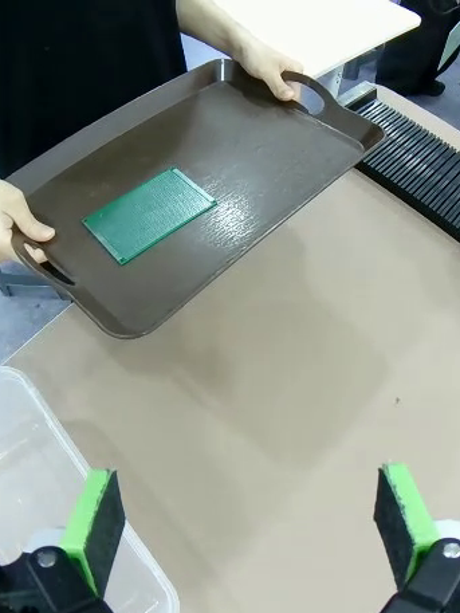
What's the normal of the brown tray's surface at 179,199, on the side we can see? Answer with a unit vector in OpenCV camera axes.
[-0.04, -0.52, -0.86]
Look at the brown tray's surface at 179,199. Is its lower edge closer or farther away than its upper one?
closer
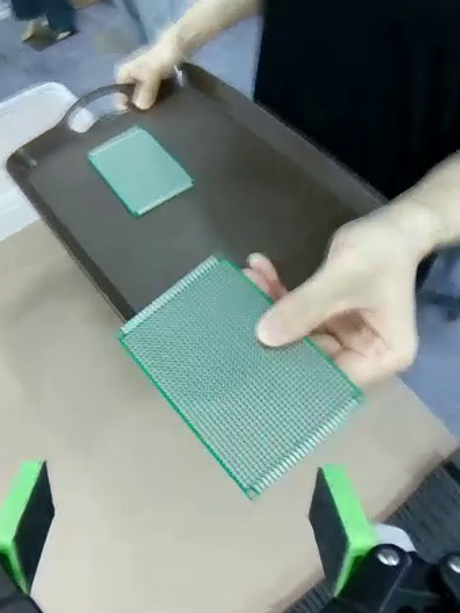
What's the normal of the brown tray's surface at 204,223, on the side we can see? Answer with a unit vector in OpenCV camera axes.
[0.02, -0.43, -0.90]
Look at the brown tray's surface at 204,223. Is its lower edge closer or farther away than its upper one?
closer
